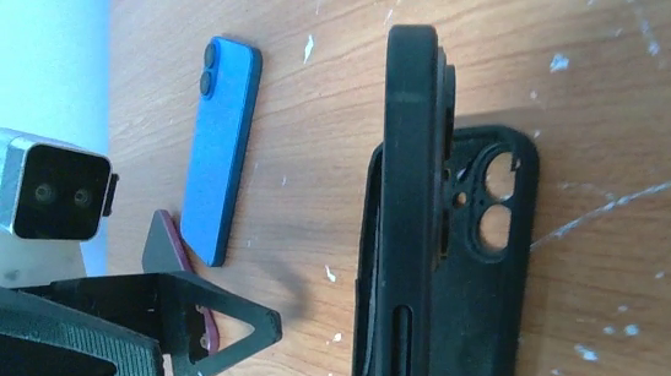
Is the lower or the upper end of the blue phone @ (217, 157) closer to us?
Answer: upper
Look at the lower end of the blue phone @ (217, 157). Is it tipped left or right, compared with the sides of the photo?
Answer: left
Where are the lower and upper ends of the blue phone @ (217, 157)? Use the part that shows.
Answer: (199, 264) and (237, 41)
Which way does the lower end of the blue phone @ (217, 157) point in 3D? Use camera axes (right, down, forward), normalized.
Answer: (-0.26, 0.95, 0.17)
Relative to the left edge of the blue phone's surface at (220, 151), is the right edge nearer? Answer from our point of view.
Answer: yes
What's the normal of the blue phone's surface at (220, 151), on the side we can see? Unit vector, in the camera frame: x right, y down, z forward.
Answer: (-0.79, -0.11, -0.60)
